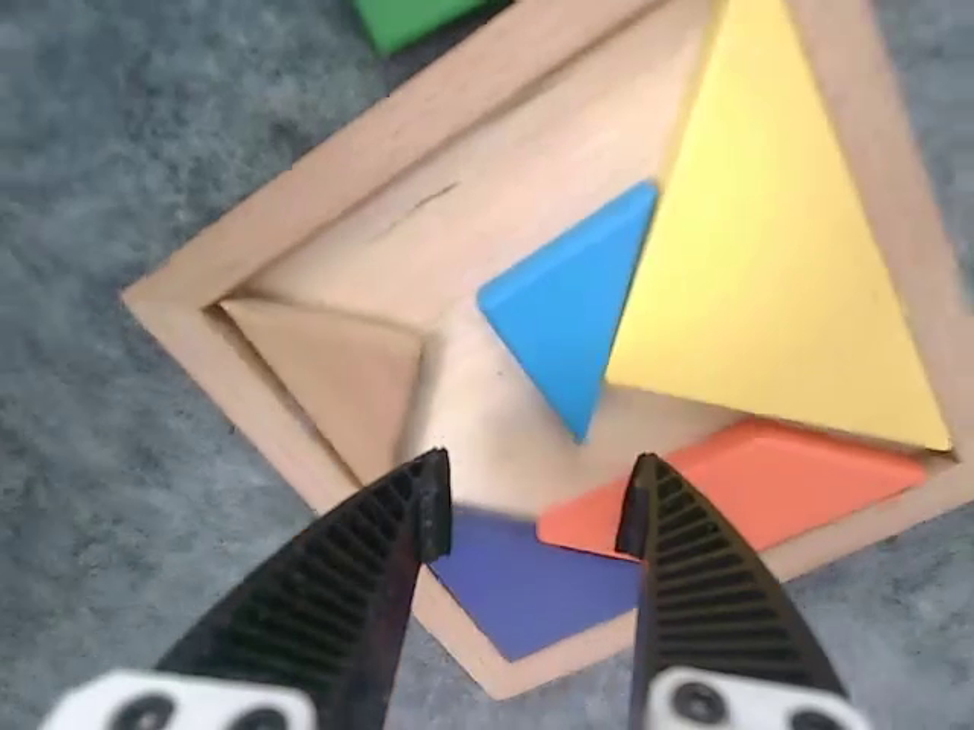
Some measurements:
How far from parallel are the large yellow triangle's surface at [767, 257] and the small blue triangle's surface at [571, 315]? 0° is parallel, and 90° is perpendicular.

1°

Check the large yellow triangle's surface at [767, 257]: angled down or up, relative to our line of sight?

down

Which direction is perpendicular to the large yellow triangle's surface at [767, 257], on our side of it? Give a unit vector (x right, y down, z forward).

x=-0.03, y=0.44, z=-0.90

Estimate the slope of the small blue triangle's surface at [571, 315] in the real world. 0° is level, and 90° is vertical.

3°

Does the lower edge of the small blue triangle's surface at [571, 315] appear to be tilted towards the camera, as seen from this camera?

no

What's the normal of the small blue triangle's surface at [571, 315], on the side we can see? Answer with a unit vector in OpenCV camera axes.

x=-0.02, y=0.44, z=-0.90

